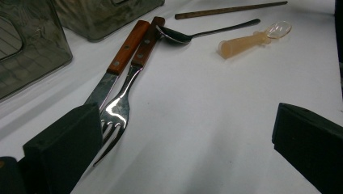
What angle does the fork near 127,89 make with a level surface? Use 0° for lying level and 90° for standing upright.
4°.

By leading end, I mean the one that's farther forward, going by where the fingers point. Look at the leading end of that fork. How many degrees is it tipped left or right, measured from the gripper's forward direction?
Right by 13°.

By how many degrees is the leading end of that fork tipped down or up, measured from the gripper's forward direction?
Up by 37°.

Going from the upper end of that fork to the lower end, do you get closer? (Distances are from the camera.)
Yes.

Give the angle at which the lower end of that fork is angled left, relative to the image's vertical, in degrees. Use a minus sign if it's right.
23

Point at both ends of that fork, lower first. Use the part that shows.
95,166 and 158,15

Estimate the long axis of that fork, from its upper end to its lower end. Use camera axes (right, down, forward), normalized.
[-0.18, 0.80, -0.57]

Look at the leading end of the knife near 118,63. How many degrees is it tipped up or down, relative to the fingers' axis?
Up by 37°.

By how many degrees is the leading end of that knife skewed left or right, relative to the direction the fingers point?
Right by 18°.

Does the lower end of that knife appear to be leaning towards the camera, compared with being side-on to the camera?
Yes.

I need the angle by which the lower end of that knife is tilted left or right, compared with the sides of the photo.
Left by 32°.

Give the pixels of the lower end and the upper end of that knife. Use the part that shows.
92,107 and 145,20

